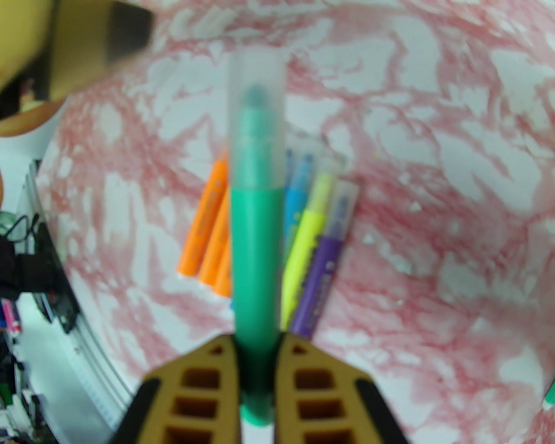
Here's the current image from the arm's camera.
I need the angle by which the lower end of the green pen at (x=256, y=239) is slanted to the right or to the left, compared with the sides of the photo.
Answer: 0 degrees
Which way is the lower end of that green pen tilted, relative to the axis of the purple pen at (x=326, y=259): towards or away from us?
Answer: Away from us
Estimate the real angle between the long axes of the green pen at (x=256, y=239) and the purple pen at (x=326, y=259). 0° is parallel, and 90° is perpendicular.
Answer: 20 degrees
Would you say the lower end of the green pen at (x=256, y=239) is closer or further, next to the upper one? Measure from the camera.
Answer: Further
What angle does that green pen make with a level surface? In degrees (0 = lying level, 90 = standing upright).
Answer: 17 degrees
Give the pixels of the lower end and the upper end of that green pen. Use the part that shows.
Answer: (x=255, y=426) and (x=257, y=47)
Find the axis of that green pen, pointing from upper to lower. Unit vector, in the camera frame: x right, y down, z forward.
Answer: x=-0.02, y=0.97, z=0.23
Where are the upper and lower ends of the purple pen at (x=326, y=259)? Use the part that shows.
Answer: (x=349, y=181) and (x=299, y=336)
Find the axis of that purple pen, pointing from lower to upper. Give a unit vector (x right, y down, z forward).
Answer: x=0.29, y=-0.96, z=-0.01
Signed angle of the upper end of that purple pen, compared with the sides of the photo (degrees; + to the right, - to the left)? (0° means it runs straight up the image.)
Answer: 18
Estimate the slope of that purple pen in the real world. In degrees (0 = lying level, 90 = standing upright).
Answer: 1 degree
